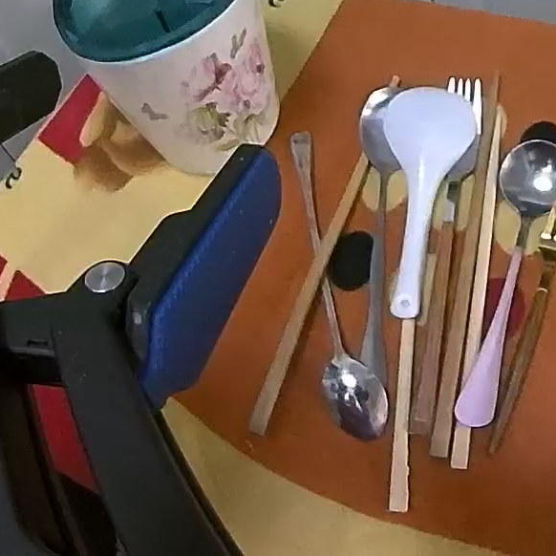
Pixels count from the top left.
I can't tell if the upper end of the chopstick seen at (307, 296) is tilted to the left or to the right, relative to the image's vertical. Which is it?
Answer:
Right.
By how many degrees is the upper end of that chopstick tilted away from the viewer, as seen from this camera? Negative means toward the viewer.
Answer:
13
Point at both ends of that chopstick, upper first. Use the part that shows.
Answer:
(365, 157) and (253, 433)
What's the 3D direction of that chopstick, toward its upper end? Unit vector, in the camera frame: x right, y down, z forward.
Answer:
[0.41, -0.89, 0.21]
